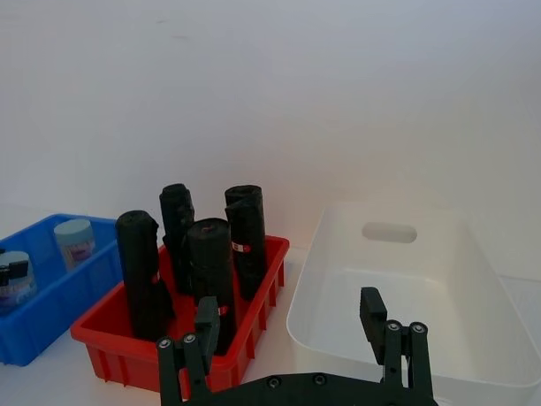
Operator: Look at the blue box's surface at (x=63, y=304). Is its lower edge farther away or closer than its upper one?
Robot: farther away
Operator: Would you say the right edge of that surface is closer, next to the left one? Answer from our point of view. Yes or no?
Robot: no
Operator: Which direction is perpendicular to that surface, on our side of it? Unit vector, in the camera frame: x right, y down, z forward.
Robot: [0.96, 0.16, -0.22]
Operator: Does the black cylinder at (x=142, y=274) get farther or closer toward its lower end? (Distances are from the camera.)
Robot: farther
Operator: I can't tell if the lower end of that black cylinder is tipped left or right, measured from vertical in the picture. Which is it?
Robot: right
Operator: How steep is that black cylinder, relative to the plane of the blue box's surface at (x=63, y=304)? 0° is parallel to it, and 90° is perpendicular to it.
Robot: 3 degrees
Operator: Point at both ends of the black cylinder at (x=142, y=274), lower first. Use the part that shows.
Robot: (x=153, y=341) and (x=132, y=210)
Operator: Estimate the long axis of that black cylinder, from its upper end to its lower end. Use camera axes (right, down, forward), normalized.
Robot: [-0.01, 0.91, 0.41]
